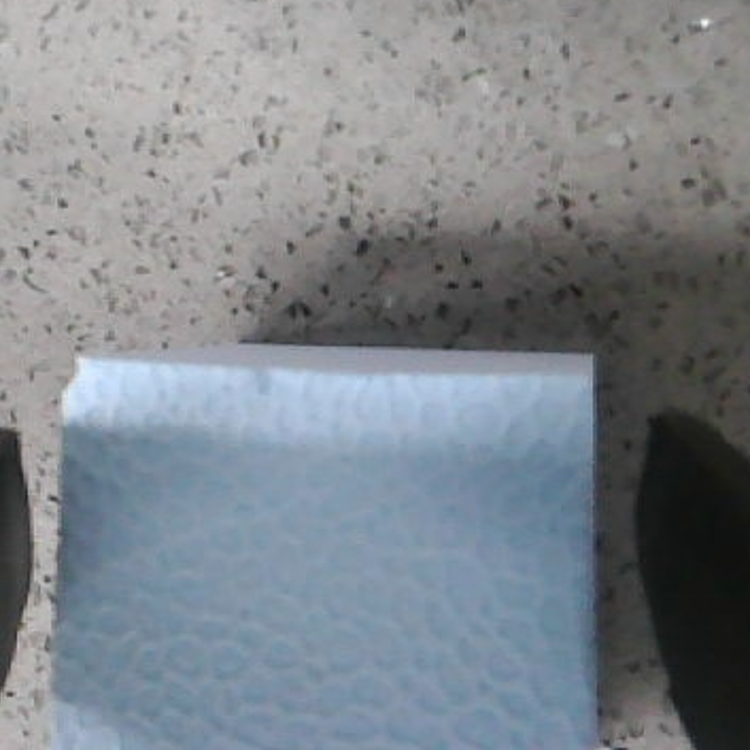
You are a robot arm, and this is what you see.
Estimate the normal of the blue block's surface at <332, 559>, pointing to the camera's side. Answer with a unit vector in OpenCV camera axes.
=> [-0.14, -0.05, -0.99]
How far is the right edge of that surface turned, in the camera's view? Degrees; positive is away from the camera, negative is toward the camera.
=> -10
